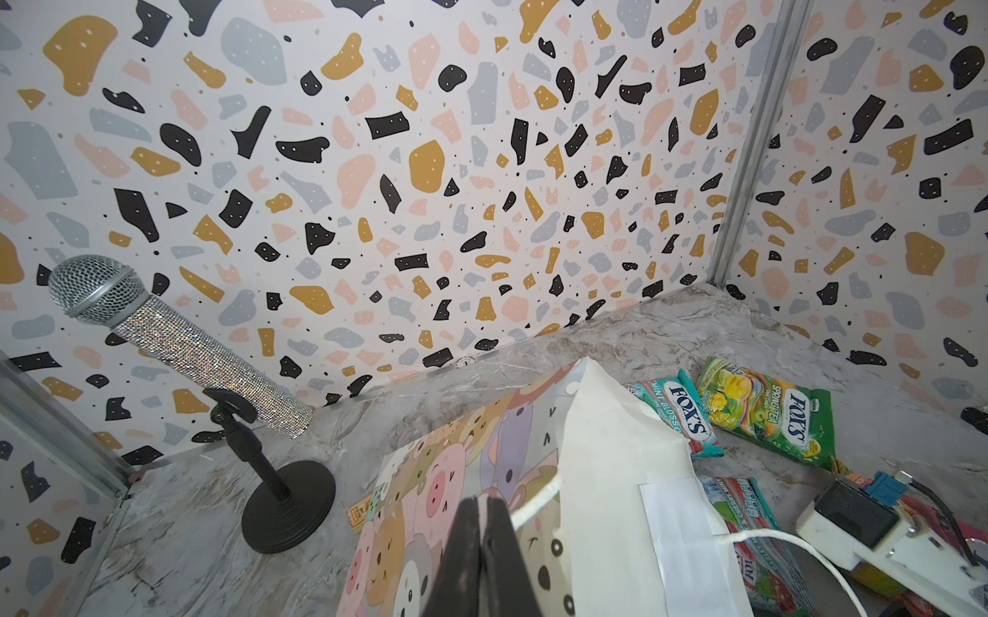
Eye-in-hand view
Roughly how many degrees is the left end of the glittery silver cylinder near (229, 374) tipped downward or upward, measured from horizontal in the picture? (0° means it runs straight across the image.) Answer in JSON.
{"direction": "up", "degrees": 31}
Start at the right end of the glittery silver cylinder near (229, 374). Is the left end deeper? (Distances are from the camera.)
no
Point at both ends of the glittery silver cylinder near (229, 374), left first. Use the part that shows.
(130, 313) and (309, 422)
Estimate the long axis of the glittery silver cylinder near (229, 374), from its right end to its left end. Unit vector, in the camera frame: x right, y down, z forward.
x=-0.48, y=-0.65, z=-0.59
